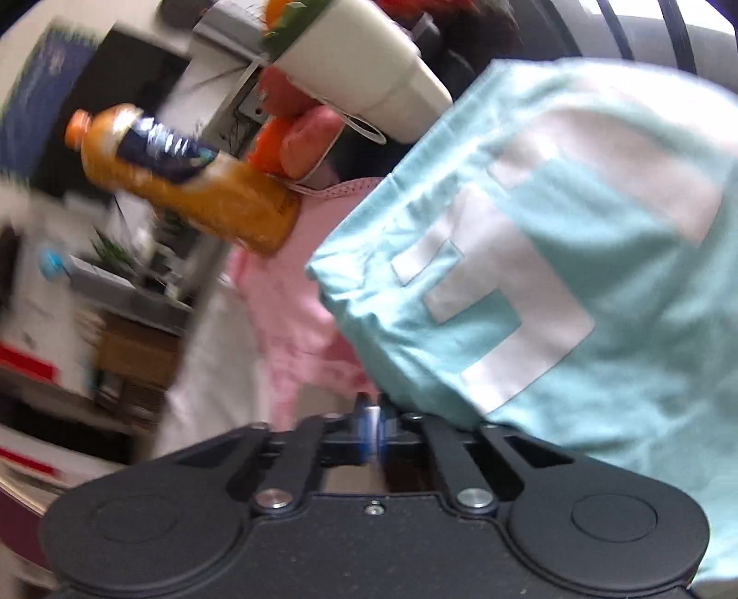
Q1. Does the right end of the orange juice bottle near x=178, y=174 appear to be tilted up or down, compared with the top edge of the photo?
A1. Down

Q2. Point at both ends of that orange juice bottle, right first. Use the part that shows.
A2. x=290, y=232 and x=69, y=121

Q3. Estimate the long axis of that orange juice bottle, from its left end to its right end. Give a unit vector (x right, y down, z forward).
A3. (0.73, 0.38, 0.57)

